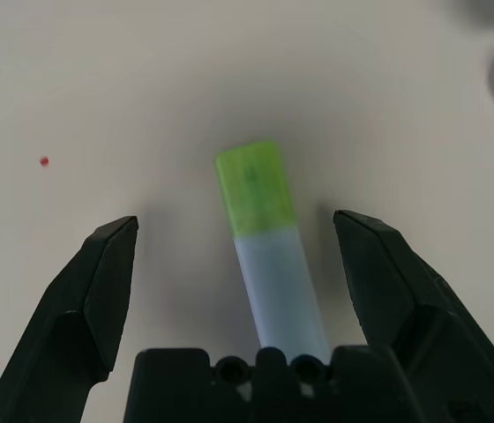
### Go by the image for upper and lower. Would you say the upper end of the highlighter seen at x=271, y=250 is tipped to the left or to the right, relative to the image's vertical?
left

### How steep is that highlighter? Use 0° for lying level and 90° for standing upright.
0°

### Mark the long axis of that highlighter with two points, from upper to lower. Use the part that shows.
x=247, y=144 and x=297, y=366

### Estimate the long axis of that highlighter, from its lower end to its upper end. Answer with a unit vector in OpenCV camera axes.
(-0.21, -0.97, 0.10)

